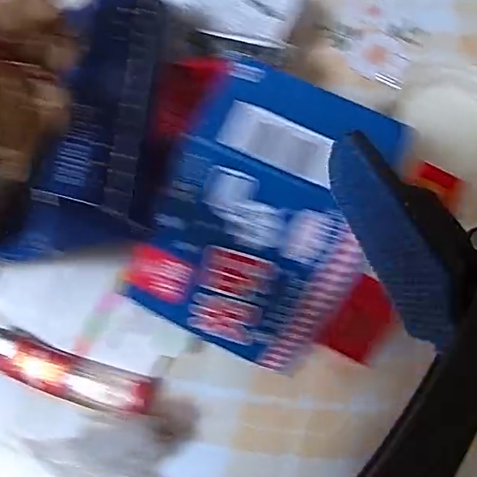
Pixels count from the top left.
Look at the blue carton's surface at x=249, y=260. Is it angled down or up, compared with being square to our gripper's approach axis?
up
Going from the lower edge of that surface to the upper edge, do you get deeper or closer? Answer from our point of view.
closer
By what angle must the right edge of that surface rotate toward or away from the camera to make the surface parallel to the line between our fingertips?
turn it 27° away from the camera
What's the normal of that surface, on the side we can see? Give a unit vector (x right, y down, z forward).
[-0.25, 0.42, -0.87]
